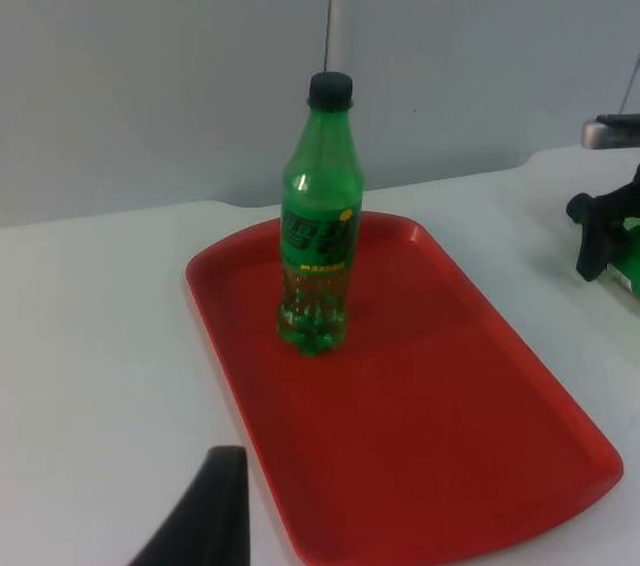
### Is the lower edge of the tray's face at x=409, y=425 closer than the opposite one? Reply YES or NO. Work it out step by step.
Normal (right, down, forward): (0.06, -0.77, -0.64)
Result: YES

